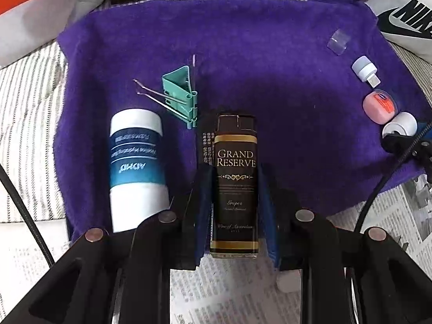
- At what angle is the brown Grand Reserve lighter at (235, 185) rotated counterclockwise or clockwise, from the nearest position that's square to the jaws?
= 1 degree counterclockwise
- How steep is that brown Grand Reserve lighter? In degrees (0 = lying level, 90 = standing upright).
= 2 degrees
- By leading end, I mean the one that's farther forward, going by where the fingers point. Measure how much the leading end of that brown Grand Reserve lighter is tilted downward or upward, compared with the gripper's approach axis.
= 46 degrees upward
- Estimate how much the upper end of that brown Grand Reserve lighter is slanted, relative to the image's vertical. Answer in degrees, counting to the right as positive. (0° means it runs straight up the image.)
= -1
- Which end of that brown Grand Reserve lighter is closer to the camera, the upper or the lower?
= the lower end
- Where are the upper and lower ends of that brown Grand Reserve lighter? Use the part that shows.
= (234, 113) and (236, 257)
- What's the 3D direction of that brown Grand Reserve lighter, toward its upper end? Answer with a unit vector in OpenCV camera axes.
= x=0.02, y=-0.96, z=0.28
